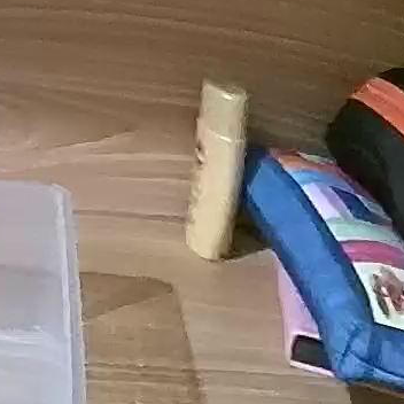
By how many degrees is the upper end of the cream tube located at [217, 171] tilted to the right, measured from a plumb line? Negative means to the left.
-1
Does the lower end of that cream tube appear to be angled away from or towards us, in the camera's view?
away
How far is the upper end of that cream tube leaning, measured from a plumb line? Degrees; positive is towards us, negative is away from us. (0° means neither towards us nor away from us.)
0
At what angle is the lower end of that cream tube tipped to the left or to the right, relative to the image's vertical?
left by 6 degrees
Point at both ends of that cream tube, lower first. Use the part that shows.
[205, 260] and [224, 82]
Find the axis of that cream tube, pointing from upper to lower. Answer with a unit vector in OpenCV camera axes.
[-0.16, 0.91, 0.38]
